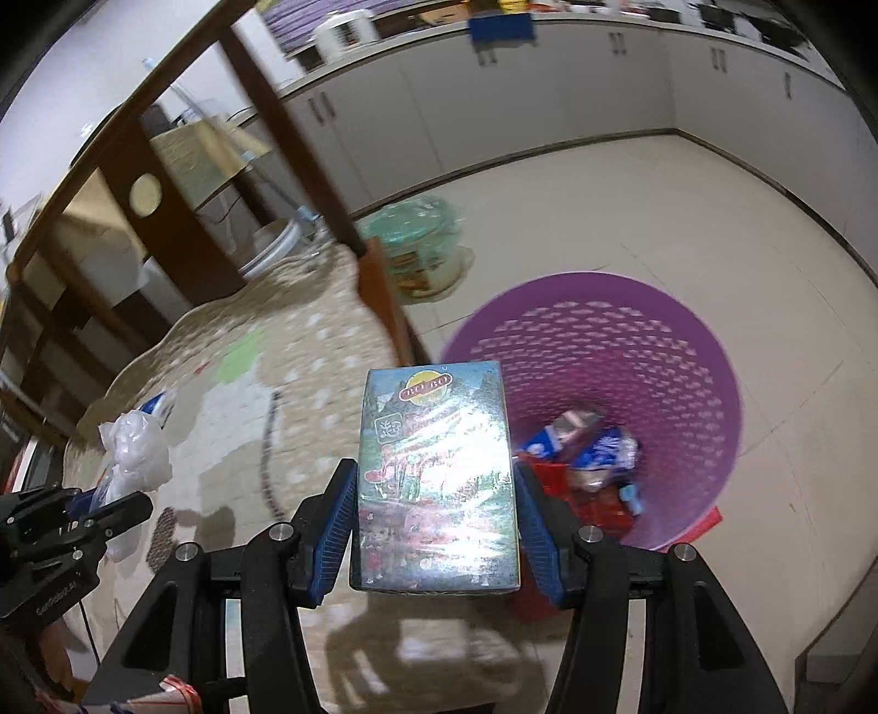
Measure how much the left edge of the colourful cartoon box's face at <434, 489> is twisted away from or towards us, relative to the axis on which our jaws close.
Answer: 8 degrees away from us
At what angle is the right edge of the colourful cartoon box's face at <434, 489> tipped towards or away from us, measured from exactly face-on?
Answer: 8 degrees towards us
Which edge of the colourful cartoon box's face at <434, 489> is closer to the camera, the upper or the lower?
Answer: the lower edge
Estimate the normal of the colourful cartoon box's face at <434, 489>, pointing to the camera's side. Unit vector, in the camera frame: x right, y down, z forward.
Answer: [-0.12, -0.57, -0.81]
